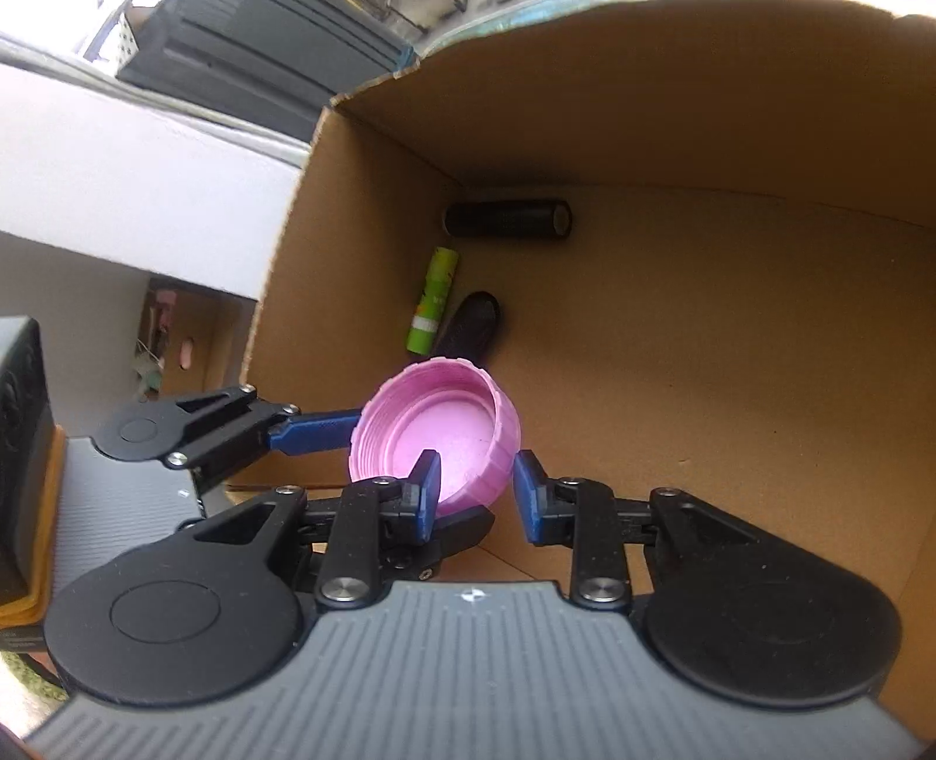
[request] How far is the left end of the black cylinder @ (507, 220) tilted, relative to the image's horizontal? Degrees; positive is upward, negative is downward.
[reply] 1
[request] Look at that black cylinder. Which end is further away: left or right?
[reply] The left end
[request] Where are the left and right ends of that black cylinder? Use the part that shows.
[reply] (443, 220) and (571, 223)
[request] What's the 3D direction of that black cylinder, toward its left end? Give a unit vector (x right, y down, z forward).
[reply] x=-0.74, y=-0.24, z=0.63
